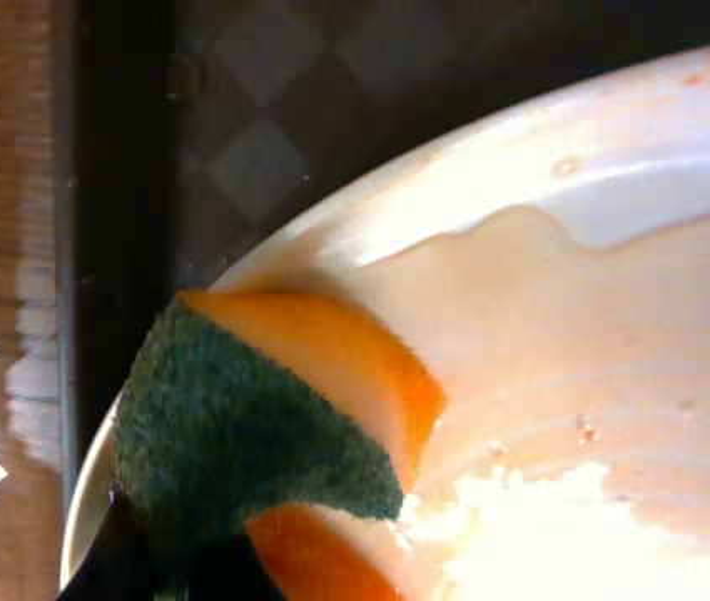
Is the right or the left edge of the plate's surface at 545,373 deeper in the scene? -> right
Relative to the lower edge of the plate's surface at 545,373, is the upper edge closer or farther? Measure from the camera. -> closer
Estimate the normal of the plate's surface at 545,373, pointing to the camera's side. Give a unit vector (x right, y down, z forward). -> [0.09, 0.33, -0.94]
